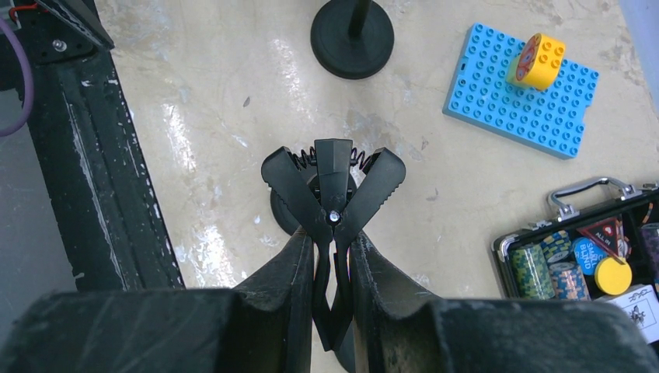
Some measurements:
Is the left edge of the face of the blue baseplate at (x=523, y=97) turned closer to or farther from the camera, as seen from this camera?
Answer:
Closer.
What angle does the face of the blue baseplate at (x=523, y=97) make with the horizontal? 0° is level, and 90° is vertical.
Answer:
1 degree.
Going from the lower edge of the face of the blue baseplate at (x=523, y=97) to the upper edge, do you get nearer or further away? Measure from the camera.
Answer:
Further away.
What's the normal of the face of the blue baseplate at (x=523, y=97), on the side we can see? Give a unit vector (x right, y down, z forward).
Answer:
x=0.08, y=-0.07, z=-0.99
